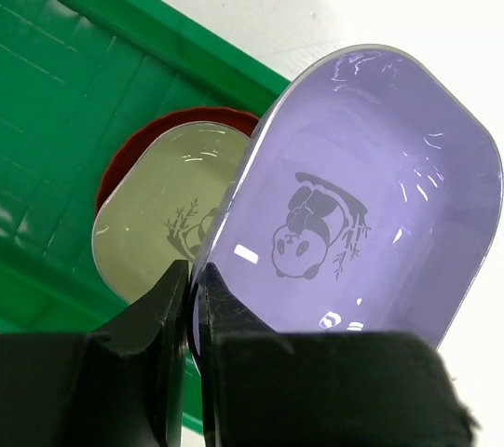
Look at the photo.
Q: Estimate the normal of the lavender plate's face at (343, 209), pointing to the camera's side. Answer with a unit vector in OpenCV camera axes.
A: x=0.33, y=0.22, z=-0.92
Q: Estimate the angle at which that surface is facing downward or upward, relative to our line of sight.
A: down by 13°
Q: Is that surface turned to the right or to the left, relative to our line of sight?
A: right
